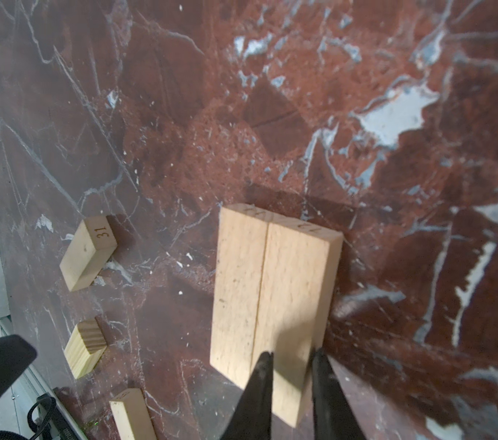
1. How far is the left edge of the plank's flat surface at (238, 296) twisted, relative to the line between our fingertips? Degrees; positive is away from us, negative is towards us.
31
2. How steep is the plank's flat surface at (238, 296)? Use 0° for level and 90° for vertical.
1 degree
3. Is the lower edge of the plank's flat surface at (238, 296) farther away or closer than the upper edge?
Farther away
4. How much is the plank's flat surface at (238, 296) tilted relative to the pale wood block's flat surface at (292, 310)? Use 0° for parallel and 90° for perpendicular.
3 degrees
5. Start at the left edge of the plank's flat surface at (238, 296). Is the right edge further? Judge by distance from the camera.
No
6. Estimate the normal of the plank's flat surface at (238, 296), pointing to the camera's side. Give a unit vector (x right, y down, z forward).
(-0.64, 0.13, -0.76)
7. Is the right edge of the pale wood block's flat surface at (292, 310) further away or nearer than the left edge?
Nearer
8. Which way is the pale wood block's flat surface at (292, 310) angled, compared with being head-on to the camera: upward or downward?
Downward
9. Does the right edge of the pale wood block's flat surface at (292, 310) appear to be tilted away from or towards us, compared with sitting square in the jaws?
Towards us
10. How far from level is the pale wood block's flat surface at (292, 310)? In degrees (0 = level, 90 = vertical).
3 degrees
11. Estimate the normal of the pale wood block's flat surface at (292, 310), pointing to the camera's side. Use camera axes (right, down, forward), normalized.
(-0.60, 0.14, -0.79)
